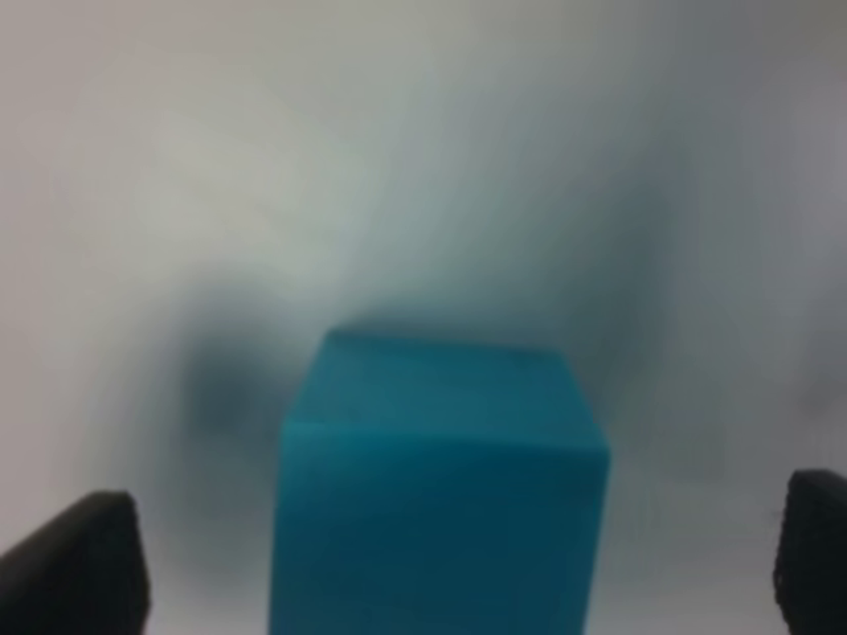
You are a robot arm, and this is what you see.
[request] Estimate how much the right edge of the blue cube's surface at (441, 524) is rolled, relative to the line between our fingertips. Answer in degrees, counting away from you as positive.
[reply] 0
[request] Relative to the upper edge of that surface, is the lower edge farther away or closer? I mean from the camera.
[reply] farther away
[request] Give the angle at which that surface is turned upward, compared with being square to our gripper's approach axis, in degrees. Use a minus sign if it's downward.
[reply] 11
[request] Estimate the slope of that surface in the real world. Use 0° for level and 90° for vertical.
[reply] 1 deg
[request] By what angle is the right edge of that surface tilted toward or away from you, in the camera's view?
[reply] 3 deg away
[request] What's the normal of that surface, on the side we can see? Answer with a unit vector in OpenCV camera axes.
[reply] x=0.02, y=0.20, z=-0.98
